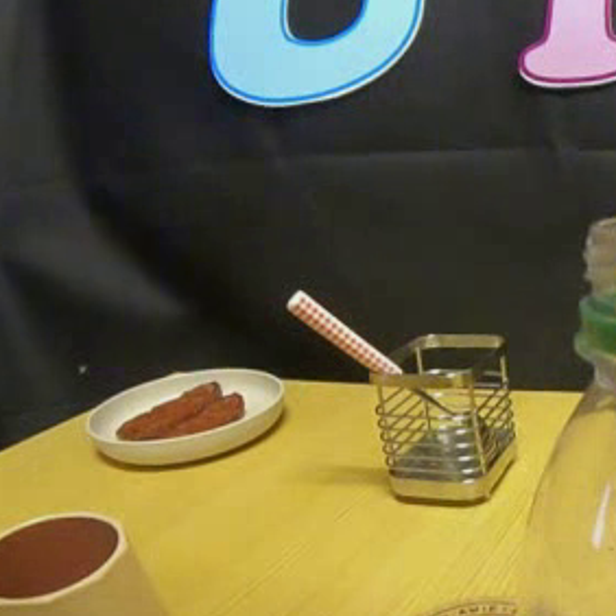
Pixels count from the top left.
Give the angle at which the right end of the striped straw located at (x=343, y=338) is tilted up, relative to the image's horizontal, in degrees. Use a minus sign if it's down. -37
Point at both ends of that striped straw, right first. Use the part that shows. (x=396, y=376) and (x=292, y=298)
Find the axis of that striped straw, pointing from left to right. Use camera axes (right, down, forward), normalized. (0.76, 0.64, -0.02)
